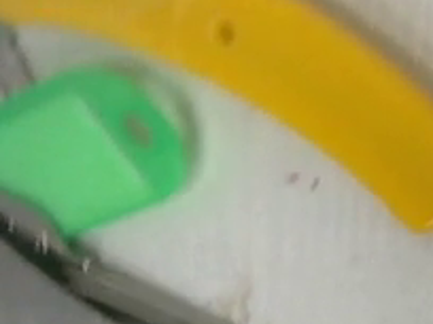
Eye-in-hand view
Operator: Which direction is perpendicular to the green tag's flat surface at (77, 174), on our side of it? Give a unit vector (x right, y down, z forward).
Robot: [-0.60, 0.32, -0.73]
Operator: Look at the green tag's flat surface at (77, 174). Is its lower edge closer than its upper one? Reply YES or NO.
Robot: NO
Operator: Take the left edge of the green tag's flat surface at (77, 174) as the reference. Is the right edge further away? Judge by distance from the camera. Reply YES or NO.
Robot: NO
